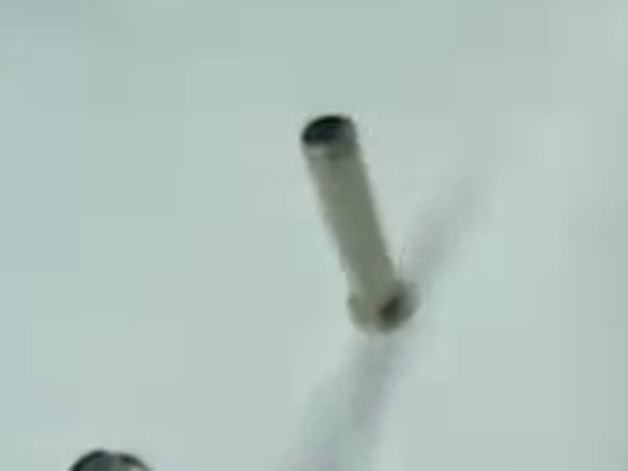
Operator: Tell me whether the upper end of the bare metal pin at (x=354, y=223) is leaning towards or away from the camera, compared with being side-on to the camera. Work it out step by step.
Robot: Ends: upper (x=319, y=117); lower (x=391, y=328)
Axis, lower to upper (right, down, forward): (-0.28, -0.66, -0.69)
Result: Towards
